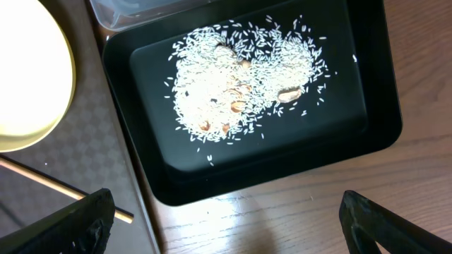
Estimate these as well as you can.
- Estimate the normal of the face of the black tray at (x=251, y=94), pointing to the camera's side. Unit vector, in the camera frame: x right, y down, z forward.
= x=0.01, y=0.19, z=-0.98
